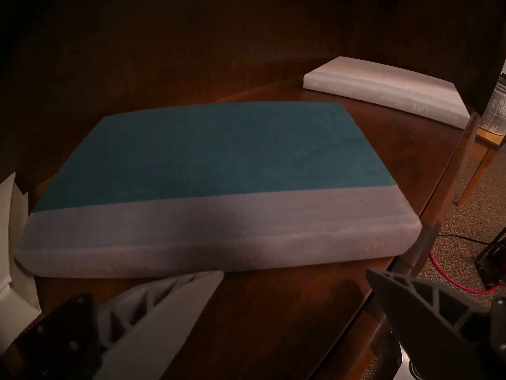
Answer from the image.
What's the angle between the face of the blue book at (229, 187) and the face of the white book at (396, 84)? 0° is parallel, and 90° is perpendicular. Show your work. Normal (right, down, forward): [-0.07, -0.73, -0.68]
Other normal: [-0.10, -0.73, -0.67]
Result: 2 deg.
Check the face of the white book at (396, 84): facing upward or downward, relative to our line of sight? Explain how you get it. Normal (right, down, forward): [-0.10, -0.73, -0.67]
Result: Upward.
